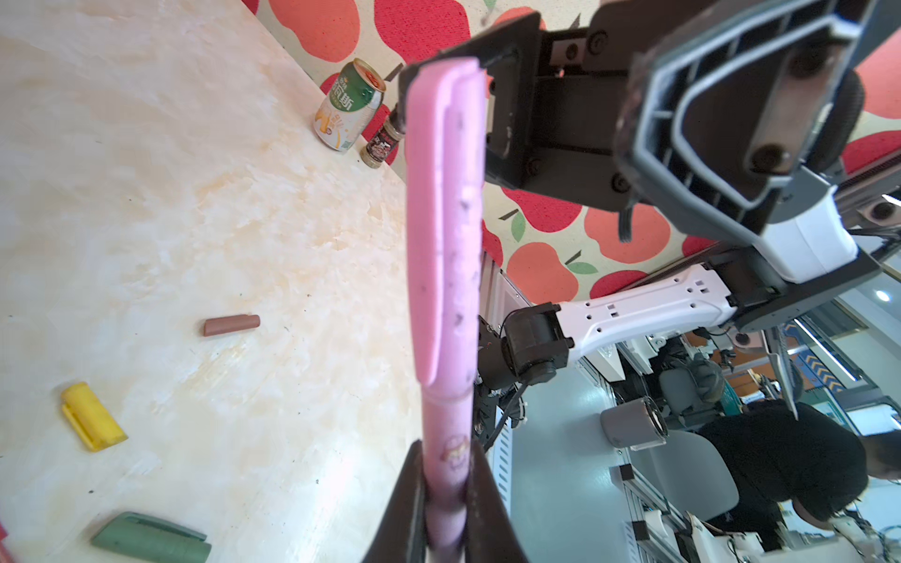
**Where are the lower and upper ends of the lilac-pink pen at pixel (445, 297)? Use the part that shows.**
(446, 560) and (443, 57)

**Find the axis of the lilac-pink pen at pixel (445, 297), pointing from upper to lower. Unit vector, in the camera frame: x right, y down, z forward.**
[0.00, 0.94, 0.34]

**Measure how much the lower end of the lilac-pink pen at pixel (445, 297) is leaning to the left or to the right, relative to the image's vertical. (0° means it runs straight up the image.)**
0 deg

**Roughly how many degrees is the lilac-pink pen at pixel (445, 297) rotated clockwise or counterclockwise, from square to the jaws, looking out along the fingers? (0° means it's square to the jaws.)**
0 deg

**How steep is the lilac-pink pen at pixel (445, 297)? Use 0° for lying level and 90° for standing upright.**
39 deg

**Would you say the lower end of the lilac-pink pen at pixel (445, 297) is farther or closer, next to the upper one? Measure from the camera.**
Farther

